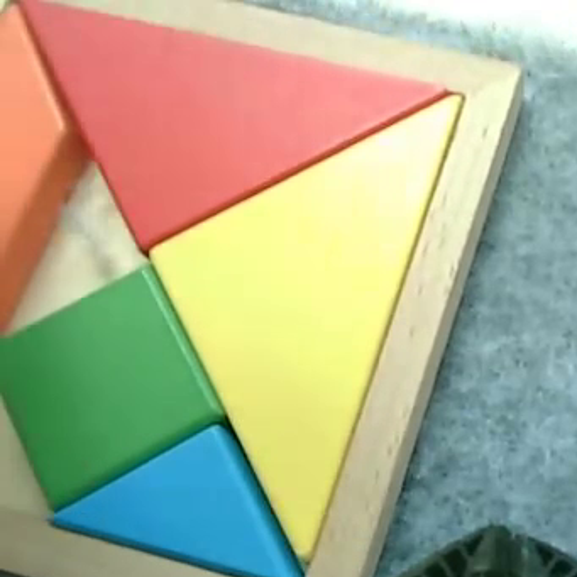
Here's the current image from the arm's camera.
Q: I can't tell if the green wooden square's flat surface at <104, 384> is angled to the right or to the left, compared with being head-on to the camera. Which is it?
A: Left.
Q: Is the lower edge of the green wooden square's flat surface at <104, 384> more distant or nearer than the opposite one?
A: Nearer.
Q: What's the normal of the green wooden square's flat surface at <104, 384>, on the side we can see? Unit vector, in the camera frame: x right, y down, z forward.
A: [-0.32, -0.35, -0.88]
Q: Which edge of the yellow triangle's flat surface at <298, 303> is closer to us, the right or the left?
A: Right.
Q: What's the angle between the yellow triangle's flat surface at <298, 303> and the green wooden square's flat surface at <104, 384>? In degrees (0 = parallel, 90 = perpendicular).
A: 1°.
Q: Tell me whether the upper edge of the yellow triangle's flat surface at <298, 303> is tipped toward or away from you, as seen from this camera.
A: Away.
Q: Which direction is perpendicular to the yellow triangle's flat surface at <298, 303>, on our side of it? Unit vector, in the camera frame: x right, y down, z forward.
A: [-0.31, -0.35, -0.89]
